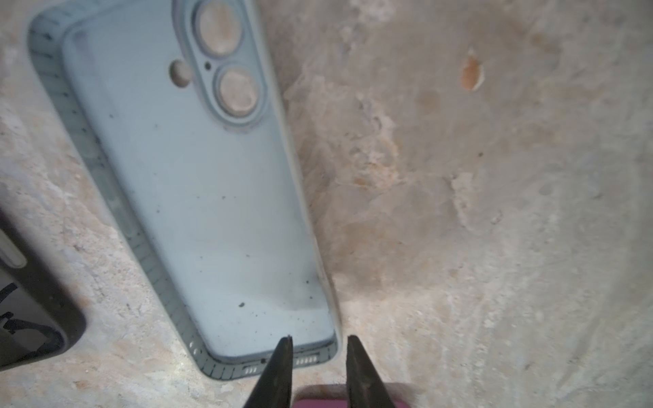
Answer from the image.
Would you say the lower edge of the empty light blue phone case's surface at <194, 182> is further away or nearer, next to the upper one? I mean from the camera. further away
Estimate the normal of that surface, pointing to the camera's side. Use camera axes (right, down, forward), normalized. (0.02, 0.29, -0.96)
